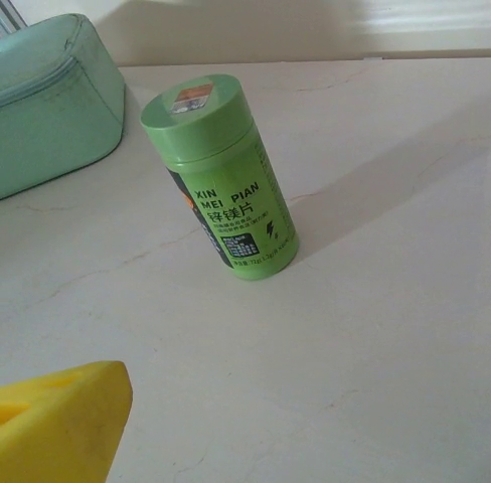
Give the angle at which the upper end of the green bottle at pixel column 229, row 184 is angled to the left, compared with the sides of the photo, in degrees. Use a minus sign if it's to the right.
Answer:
24
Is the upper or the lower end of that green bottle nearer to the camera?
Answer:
upper
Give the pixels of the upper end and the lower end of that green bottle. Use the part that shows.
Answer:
column 184, row 82 and column 269, row 275
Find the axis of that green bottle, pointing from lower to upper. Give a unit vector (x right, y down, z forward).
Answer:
x=-0.33, y=-0.71, z=-0.62
